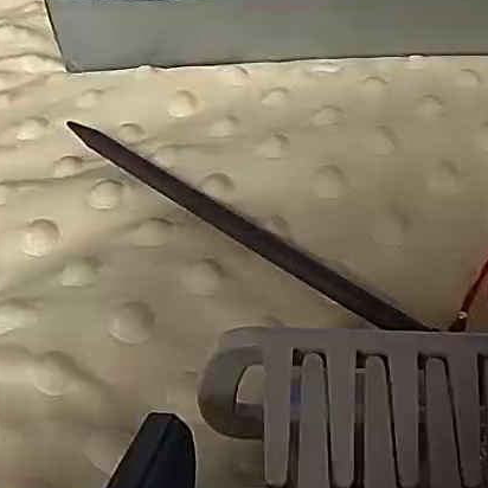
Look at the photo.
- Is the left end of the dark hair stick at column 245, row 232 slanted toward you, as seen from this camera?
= no
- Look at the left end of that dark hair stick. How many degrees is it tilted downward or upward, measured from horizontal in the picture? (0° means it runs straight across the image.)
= 31° upward
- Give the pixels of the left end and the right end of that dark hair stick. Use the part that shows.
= column 69, row 122 and column 424, row 339
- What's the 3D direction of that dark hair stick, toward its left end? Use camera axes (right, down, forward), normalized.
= x=-0.74, y=-0.46, z=0.49
